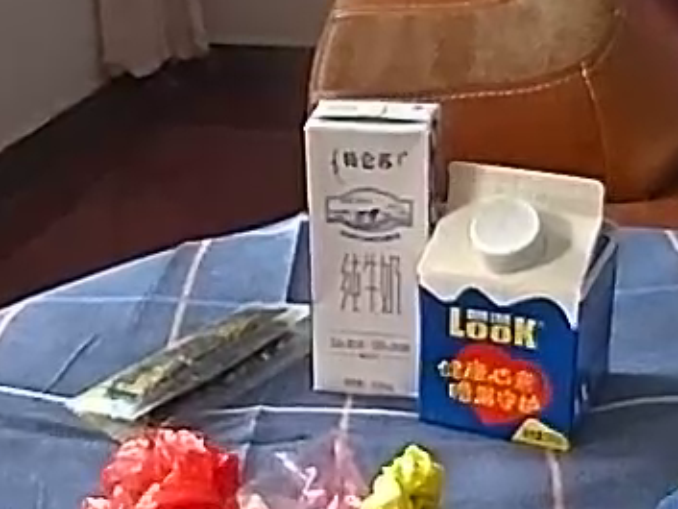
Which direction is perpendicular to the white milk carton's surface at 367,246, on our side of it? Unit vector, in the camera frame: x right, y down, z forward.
[-0.23, 0.39, -0.89]
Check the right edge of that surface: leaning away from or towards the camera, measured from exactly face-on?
Towards
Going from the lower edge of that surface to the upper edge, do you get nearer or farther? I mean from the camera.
Nearer
